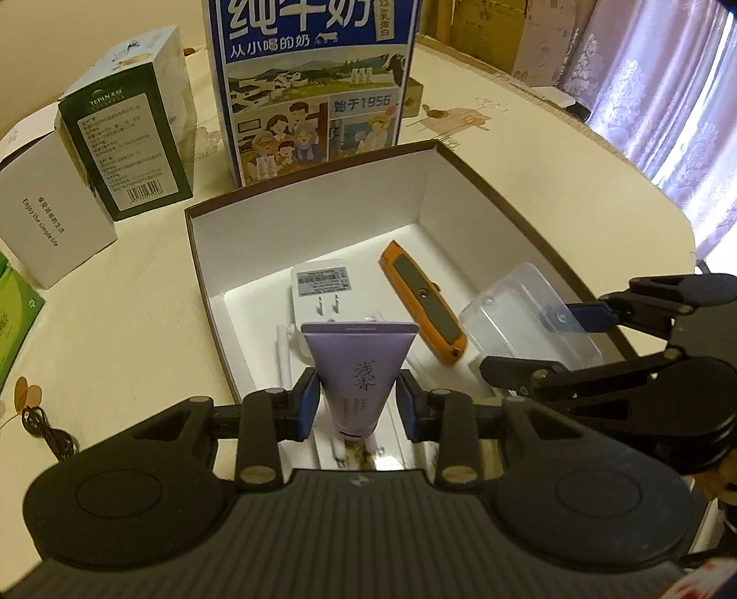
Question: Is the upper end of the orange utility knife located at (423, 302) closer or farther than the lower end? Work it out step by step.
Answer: Ends: upper (386, 245); lower (460, 360)
Axis, lower to upper (right, down, forward): [-0.44, -0.77, 0.46]
Result: farther

